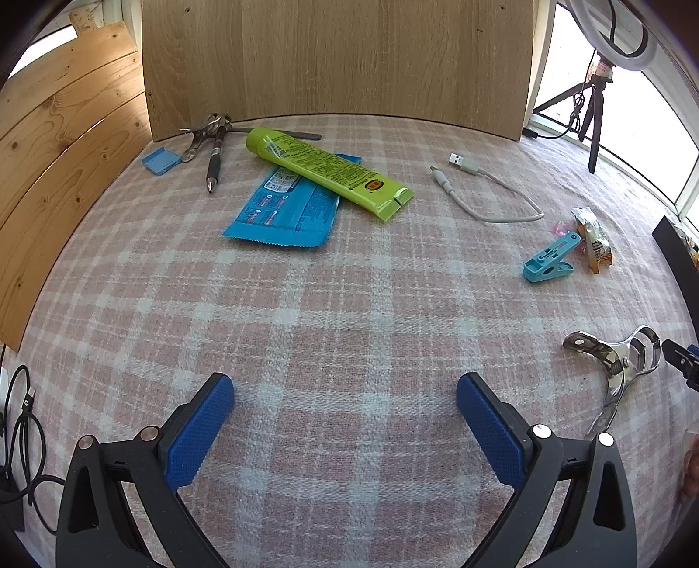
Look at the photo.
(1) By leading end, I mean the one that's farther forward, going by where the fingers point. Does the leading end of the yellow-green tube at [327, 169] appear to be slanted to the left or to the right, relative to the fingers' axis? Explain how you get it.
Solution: Ends: left [246, 136]; right [405, 210]
Axis, right to left (right, down, forward): (-0.80, -0.55, 0.24)
Fingers: (-0.02, -0.22, 0.98)
Result: Left.
